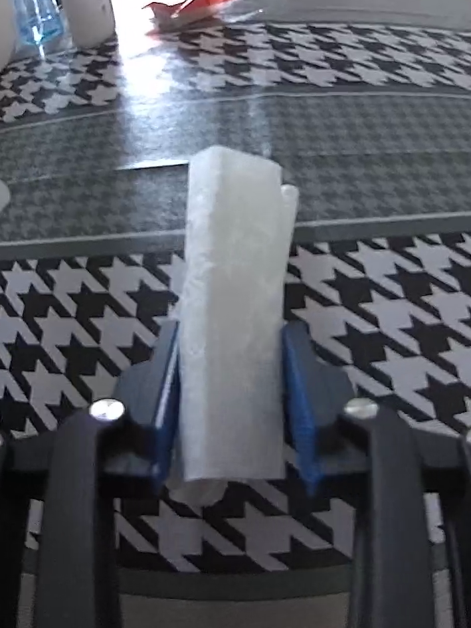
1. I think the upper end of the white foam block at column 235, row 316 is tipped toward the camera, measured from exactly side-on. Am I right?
no
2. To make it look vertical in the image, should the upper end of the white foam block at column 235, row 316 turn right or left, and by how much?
turn it 3° left
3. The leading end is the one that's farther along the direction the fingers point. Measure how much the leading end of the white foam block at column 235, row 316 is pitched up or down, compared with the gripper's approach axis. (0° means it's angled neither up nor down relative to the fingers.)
39° up
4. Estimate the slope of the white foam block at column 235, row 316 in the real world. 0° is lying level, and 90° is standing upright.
5°
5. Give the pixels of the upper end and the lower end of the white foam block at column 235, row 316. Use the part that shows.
column 243, row 147 and column 226, row 483
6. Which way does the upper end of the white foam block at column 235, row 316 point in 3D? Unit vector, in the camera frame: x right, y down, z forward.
[0.04, -0.91, 0.41]
